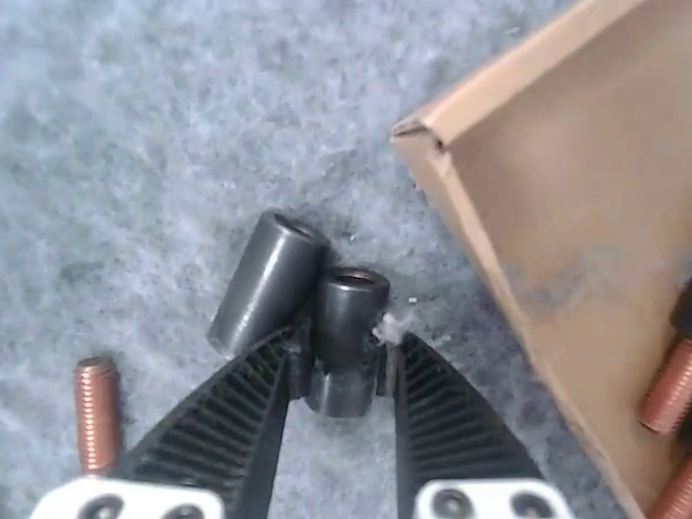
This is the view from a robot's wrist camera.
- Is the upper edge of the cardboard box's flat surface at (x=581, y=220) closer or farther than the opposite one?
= closer
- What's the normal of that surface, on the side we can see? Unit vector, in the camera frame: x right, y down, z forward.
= (0.03, 0.23, -0.97)
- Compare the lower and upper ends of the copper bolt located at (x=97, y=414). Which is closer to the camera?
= the upper end
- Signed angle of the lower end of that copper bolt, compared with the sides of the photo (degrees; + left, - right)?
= -4
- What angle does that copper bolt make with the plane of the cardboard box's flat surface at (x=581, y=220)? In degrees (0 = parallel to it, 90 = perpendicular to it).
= 8 degrees
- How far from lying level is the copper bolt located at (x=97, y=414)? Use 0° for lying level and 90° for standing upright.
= 6 degrees
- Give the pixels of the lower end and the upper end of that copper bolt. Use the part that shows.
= (x=101, y=474) and (x=93, y=357)
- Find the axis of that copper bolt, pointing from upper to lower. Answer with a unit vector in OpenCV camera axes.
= (0.01, 1.00, 0.09)
